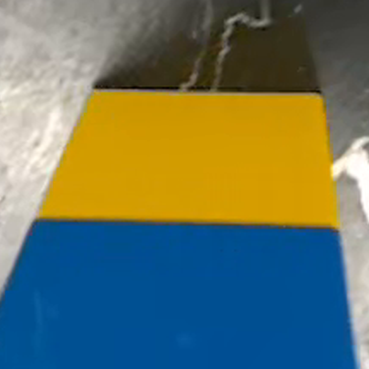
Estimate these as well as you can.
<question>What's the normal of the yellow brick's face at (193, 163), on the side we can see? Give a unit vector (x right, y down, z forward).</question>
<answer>(0.01, -0.90, -0.43)</answer>
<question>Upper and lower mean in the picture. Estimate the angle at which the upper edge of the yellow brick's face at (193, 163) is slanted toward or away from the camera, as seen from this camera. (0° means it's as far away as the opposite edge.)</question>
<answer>65° away</answer>
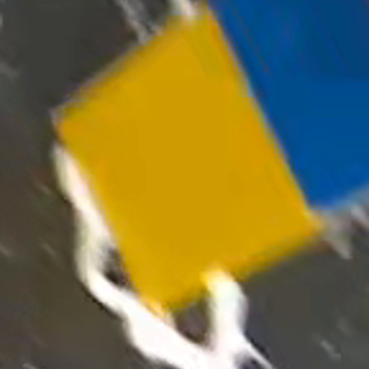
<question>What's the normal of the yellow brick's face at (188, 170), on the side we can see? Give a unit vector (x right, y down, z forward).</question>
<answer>(-0.67, 0.33, -0.66)</answer>
